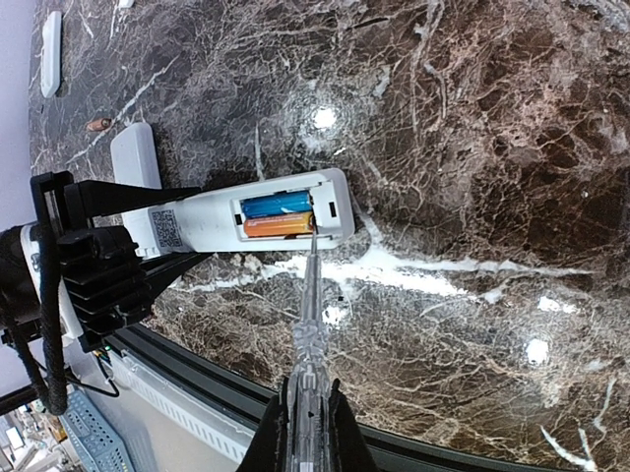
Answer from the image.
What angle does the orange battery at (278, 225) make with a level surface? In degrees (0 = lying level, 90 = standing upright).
1 deg.

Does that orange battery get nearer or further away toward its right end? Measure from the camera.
Nearer.

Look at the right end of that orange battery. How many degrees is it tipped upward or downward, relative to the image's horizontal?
6 deg upward.

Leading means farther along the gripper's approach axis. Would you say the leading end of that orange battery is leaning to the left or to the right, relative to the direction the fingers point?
To the left.

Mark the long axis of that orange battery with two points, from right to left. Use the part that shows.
(313, 222) and (244, 229)

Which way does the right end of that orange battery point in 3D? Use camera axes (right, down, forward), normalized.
x=0.85, y=-0.07, z=-0.53

